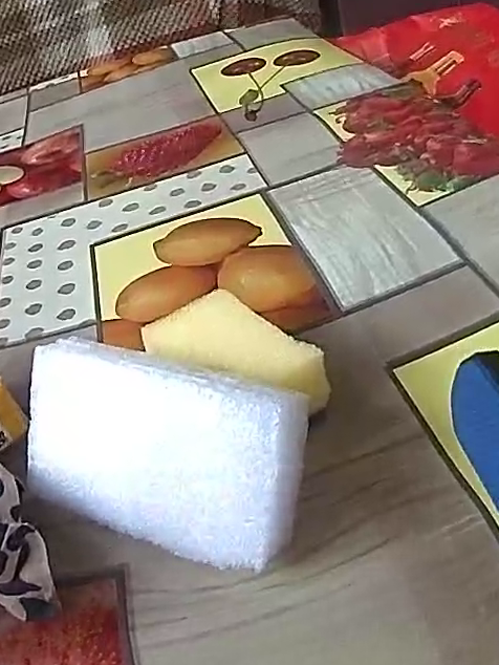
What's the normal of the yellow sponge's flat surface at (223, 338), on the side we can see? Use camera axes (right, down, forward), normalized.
(-0.23, -0.74, -0.63)
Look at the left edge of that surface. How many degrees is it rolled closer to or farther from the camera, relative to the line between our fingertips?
17° farther from the camera.
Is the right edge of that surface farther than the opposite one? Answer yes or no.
No.
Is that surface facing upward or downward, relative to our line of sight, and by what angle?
50° upward.
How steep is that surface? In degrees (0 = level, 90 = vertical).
2°.
